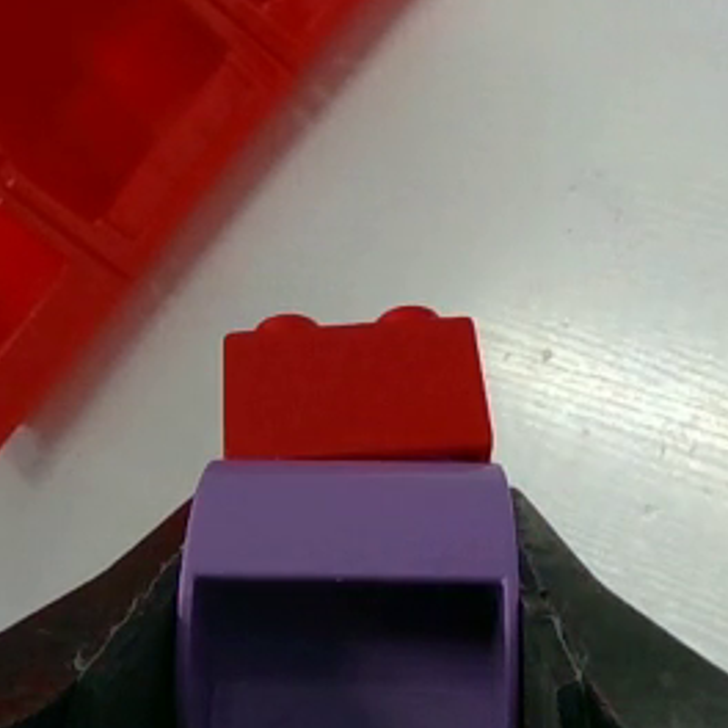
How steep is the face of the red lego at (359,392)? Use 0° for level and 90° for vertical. 35 degrees
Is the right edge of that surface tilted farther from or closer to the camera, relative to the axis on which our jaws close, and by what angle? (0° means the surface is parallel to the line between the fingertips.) 0 degrees
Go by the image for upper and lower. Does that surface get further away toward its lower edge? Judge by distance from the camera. no
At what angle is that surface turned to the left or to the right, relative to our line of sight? 3 degrees left
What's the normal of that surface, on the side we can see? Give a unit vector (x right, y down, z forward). [-0.04, -0.56, -0.83]
